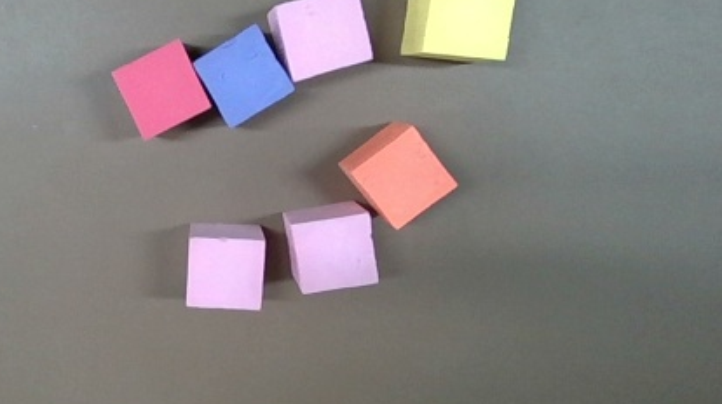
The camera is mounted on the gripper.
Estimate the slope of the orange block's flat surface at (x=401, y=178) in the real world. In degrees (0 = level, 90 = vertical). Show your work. Normal (right, down, forward): x=0.22, y=0.18, z=-0.96
Up: x=0.22, y=0.17, z=-0.96
Result: 1 deg
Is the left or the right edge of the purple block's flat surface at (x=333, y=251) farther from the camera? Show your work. Normal (right, down, forward): x=0.22, y=0.14, z=-0.97
Result: right
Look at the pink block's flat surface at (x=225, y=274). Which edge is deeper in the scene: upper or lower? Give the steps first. Normal (right, down, forward): x=0.22, y=0.15, z=-0.96
Result: lower
